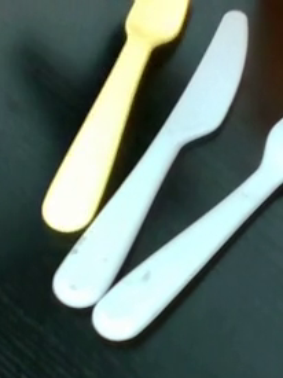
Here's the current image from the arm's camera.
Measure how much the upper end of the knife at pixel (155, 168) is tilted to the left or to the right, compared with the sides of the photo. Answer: right by 34 deg
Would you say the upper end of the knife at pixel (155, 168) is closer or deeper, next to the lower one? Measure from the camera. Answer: deeper
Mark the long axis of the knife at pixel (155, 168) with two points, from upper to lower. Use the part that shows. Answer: (253, 20) and (65, 304)
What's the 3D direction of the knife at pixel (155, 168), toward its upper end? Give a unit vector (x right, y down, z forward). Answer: x=0.48, y=-0.71, z=0.51
